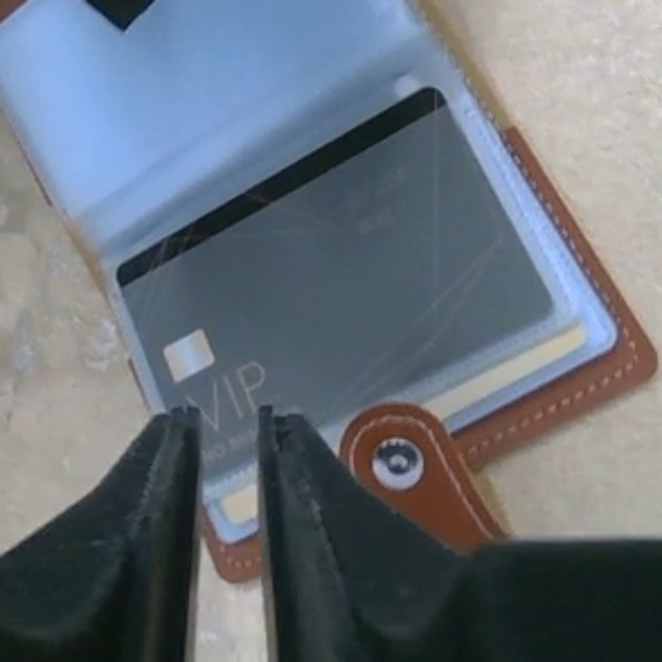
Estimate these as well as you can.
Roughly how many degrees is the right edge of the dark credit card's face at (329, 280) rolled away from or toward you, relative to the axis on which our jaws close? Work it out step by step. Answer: Normal (right, down, forward): (-0.31, -0.05, -0.95)
Line between the fingertips: (1.00, -0.01, 0.09)
Result: Toward by 24 degrees
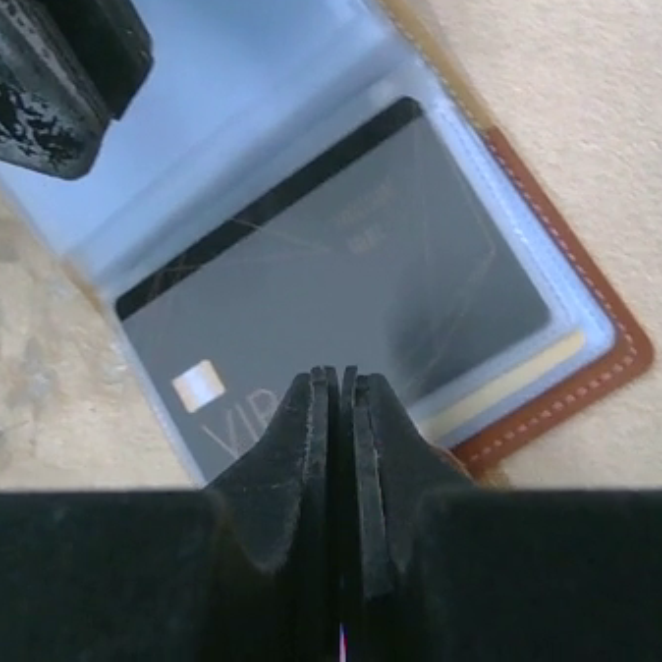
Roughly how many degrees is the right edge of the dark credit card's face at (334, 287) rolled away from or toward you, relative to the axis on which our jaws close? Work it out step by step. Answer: Normal (right, down, forward): (-0.33, 0.17, -0.93)
Line between the fingertips: (1.00, 0.00, -0.02)
Result: Toward by 18 degrees
